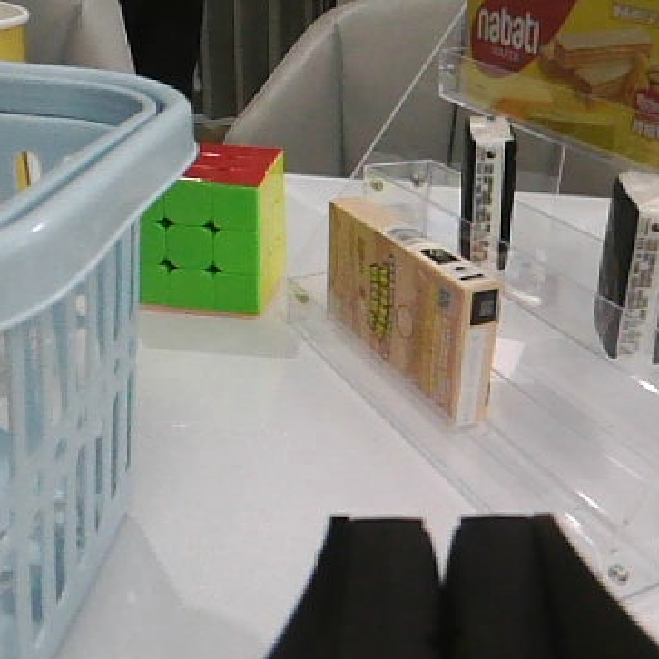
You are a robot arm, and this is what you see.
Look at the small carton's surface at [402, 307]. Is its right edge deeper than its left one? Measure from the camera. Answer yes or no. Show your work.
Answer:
Normal (right, down, forward): x=-0.90, y=0.17, z=-0.41
Result: no
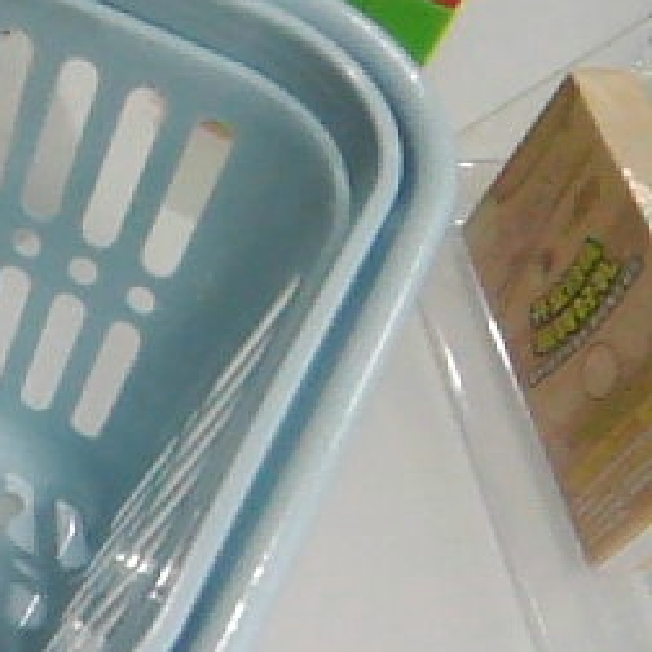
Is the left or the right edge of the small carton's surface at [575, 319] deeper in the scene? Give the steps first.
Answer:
Normal (right, down, forward): x=-0.90, y=-0.05, z=-0.44
Result: left
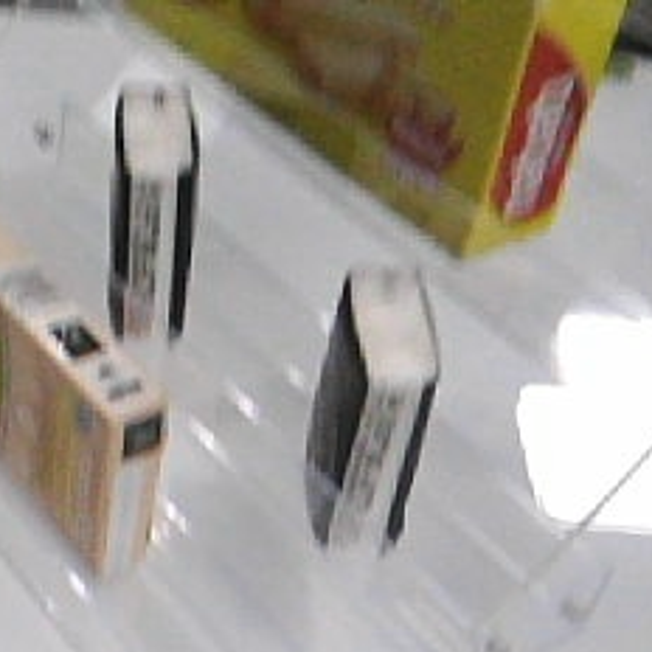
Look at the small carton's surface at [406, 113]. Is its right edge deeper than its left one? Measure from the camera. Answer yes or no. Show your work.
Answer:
Normal (right, down, forward): x=-0.75, y=0.29, z=-0.59
Result: no
